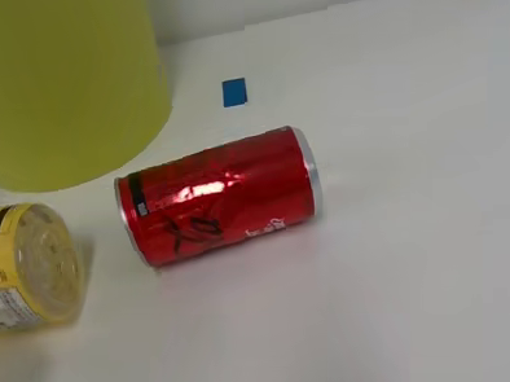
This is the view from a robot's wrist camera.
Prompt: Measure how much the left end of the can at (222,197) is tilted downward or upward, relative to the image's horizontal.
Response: Downward by 20°

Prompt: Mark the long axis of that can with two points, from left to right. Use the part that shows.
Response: (127,231) and (315,164)

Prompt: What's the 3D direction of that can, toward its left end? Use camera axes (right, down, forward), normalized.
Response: (-0.94, 0.34, -0.05)

